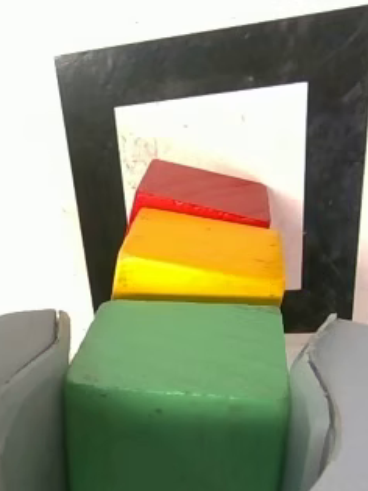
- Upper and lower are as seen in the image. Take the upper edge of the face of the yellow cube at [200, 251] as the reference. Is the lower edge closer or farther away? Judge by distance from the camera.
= Closer.
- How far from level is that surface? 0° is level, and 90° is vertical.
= 87°.
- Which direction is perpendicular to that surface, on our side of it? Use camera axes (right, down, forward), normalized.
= [0.13, -0.90, -0.41]
